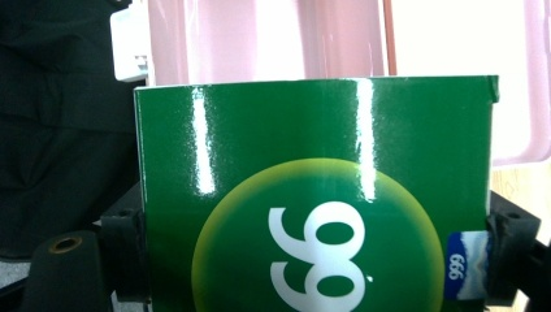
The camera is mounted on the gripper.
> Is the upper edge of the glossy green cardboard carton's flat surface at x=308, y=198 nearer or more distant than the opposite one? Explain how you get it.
Normal (right, down, forward): x=-0.01, y=0.11, z=-0.99
Result: Nearer.
